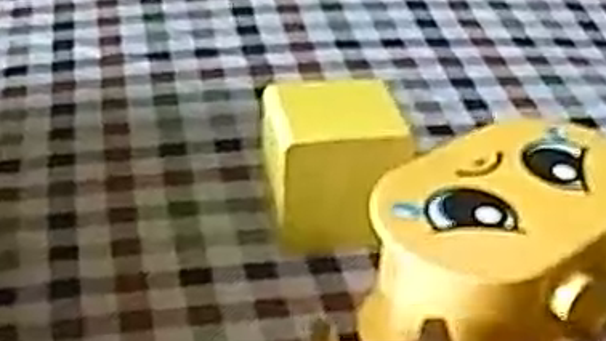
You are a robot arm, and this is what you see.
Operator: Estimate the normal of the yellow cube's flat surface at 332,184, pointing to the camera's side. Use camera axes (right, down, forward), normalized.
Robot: (0.13, 0.49, -0.86)
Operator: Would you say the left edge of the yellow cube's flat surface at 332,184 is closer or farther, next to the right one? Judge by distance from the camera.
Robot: closer
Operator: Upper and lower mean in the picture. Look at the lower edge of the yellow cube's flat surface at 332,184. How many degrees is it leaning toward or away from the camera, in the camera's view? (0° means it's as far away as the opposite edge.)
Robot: away by 30 degrees
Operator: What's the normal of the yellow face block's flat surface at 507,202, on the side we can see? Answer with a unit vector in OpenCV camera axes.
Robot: (0.04, -0.81, -0.58)
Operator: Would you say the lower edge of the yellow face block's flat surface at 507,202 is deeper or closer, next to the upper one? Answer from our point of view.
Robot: closer
